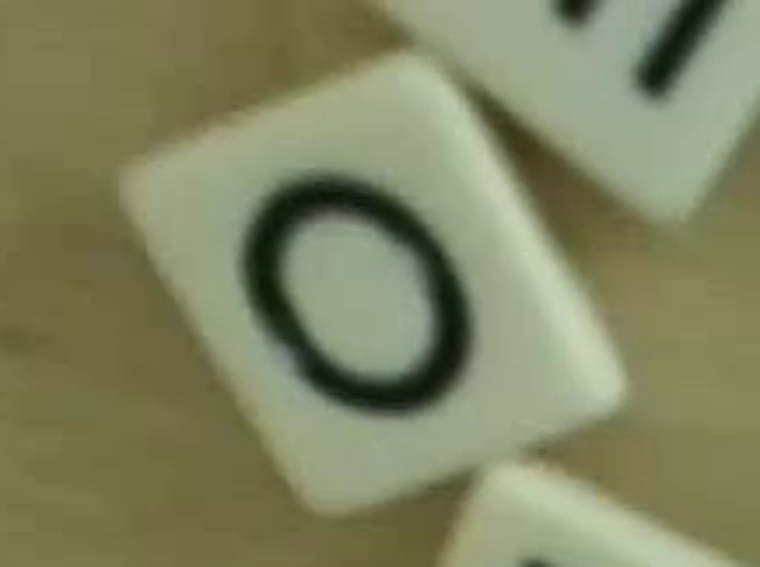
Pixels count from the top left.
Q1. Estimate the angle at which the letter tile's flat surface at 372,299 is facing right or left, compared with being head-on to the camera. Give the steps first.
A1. Normal (right, down, forward): (-0.33, 0.23, -0.91)
Result: 20° left

